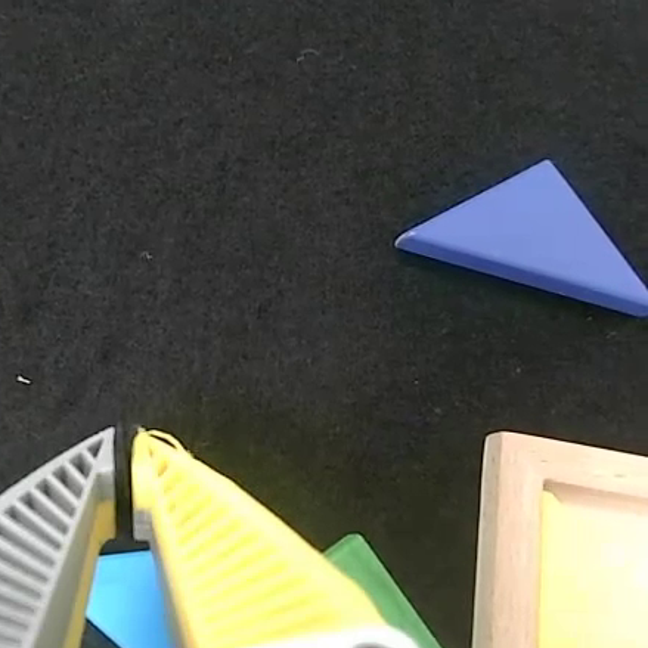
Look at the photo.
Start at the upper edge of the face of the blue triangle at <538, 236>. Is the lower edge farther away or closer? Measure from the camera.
closer
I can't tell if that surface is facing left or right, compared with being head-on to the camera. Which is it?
right
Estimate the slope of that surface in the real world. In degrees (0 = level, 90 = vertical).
6°
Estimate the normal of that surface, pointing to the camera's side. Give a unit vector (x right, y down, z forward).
[0.21, -0.24, -0.95]
